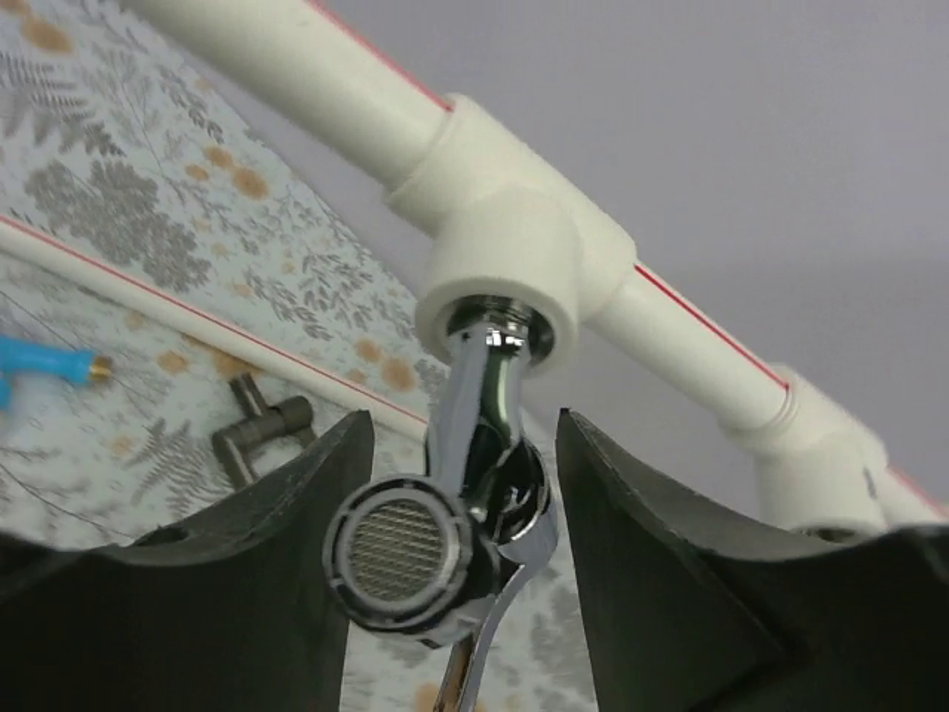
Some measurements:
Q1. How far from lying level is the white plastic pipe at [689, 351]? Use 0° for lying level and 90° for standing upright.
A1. 2°

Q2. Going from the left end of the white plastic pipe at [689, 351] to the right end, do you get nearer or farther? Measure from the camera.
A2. Farther

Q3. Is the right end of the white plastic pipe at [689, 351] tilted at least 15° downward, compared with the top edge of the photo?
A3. Yep

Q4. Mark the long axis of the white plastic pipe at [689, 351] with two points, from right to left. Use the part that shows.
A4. [771, 420] and [612, 287]

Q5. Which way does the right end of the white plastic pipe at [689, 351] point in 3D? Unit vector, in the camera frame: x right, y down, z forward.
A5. (0.75, 0.49, 0.44)

